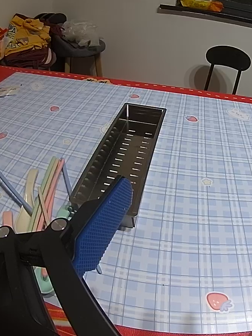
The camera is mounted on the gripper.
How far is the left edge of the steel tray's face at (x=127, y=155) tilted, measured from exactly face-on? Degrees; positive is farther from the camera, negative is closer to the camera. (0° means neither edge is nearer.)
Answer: 2
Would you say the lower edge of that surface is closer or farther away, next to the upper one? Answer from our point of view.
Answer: Closer
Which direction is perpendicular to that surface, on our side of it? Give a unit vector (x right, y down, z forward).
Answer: [-0.03, -0.73, -0.68]
